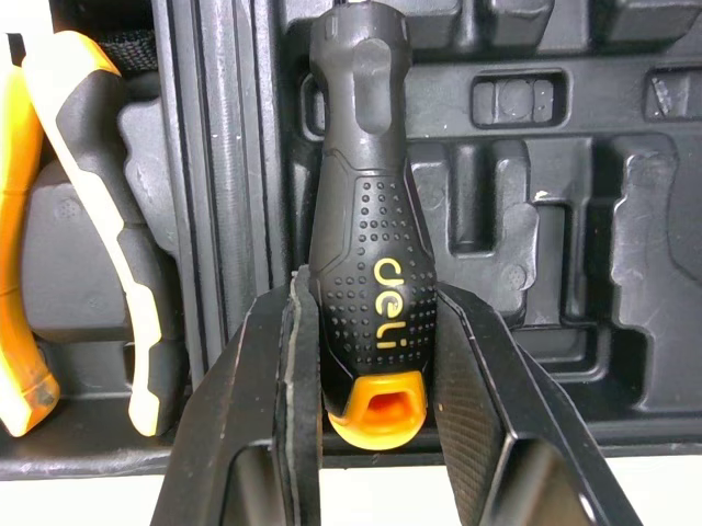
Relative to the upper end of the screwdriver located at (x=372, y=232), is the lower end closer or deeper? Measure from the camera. closer
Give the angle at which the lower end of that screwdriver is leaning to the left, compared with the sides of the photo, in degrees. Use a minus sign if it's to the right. -2
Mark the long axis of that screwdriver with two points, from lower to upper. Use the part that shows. (x=379, y=449) and (x=364, y=1)
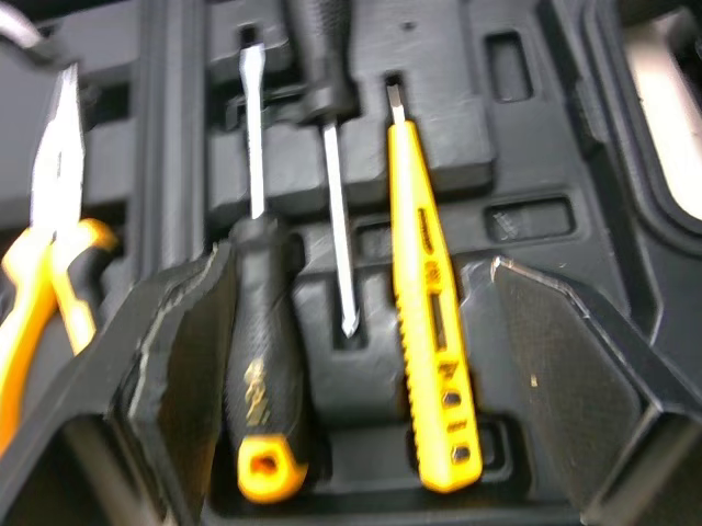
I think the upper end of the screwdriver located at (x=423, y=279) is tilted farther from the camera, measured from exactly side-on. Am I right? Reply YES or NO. YES
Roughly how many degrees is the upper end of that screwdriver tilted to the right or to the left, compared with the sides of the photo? to the left by 8 degrees
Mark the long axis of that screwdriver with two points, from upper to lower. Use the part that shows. (x=394, y=78) and (x=453, y=492)
